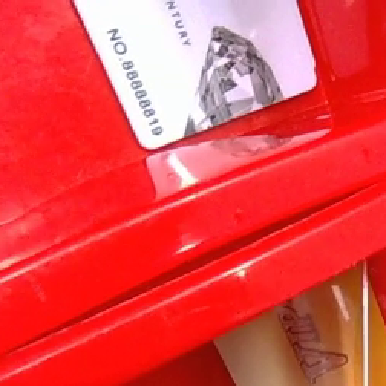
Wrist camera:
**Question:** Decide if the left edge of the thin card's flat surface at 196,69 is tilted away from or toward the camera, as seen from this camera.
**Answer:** Toward.

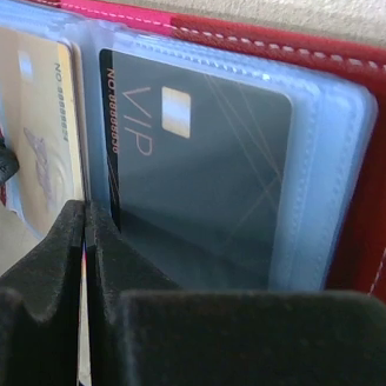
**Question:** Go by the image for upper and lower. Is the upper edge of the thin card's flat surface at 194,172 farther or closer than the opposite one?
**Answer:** Closer.

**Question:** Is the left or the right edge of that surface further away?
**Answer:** Left.

